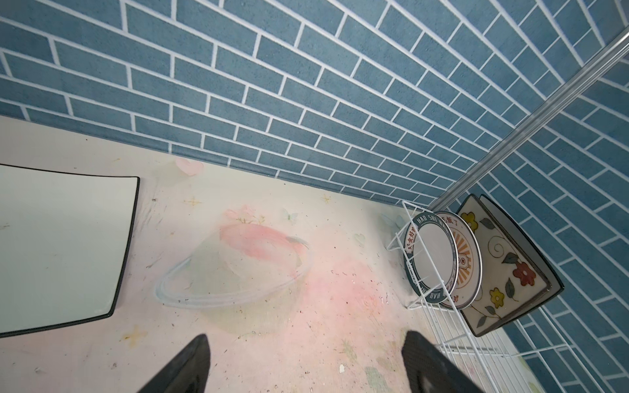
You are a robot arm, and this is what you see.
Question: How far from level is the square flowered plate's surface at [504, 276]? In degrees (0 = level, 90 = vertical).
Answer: 68°.

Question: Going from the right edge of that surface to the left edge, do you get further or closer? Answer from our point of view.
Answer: Further.

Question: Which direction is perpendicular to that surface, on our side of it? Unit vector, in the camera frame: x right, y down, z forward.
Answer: [-0.99, 0.01, -0.13]

